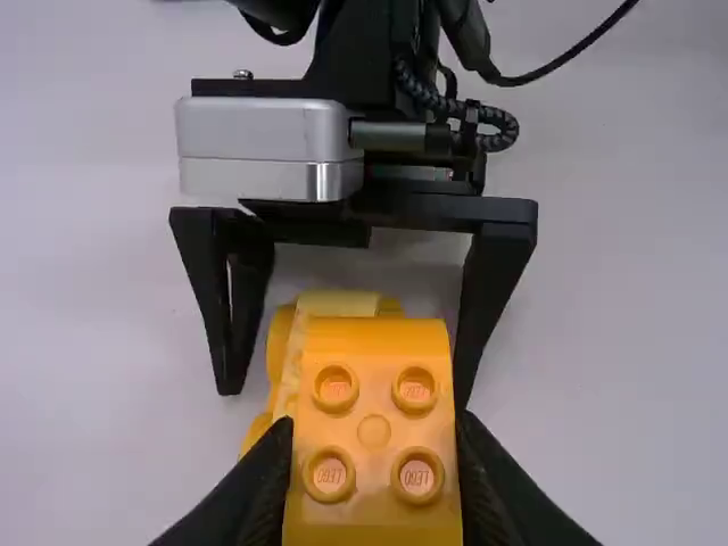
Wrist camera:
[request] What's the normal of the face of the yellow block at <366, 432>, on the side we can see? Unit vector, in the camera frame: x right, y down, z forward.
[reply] x=-0.05, y=-0.49, z=-0.87
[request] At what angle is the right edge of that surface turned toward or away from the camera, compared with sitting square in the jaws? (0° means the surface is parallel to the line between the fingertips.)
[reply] 1° toward
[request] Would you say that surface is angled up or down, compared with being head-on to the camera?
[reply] Up
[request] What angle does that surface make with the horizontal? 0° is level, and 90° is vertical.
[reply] 4°
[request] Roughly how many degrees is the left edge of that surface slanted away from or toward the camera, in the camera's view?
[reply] 2° away
